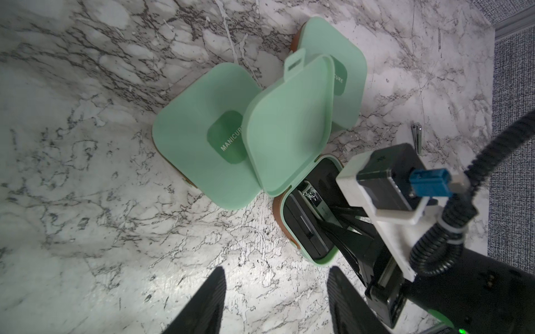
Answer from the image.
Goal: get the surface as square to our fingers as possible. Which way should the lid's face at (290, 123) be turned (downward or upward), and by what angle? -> turn it 11° up
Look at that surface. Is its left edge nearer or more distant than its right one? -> nearer
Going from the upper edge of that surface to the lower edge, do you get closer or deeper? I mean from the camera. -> deeper
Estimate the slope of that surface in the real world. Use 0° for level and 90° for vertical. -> 34°
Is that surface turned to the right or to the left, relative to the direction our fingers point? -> right
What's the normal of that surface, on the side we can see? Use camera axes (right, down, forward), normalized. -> [0.57, 0.48, -0.66]
